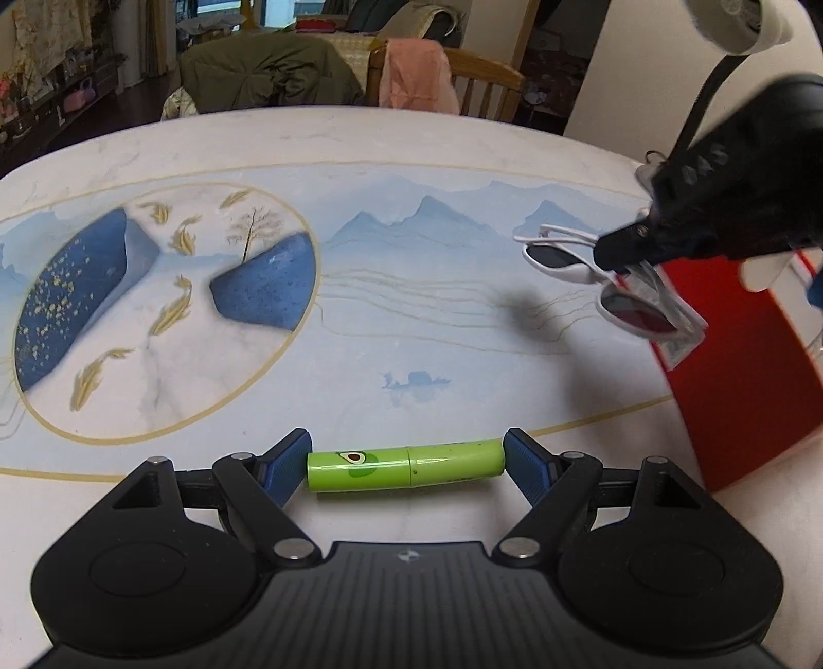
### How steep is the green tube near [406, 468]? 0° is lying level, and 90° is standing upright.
3°.

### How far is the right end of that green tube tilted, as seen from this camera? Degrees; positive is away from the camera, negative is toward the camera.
8

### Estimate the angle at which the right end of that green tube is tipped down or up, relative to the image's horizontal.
5° up.

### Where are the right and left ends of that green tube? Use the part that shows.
[504, 456] and [307, 473]

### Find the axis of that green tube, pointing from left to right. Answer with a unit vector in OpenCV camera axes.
[0.99, -0.04, 0.17]

